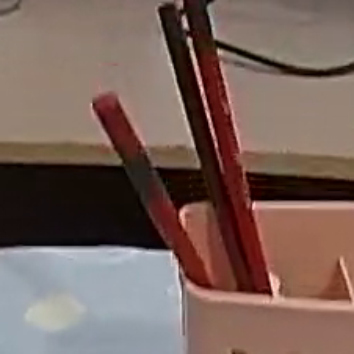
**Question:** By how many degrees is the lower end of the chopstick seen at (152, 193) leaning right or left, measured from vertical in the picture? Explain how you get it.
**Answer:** Ends: lower (204, 291); upper (102, 94)
Result: 27 deg right

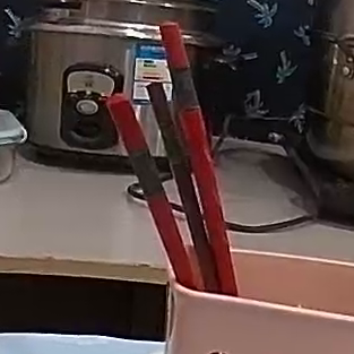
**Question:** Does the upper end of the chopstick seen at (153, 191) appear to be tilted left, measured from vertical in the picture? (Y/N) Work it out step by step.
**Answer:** Ends: upper (114, 93); lower (189, 291)
Result: Y

